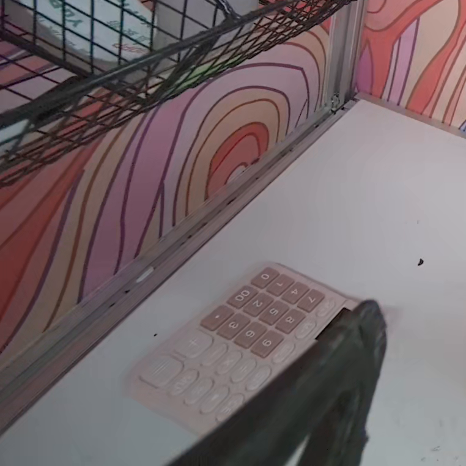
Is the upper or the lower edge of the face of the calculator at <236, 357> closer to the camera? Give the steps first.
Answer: Normal (right, down, forward): [-0.16, -0.71, -0.69]
Result: Lower
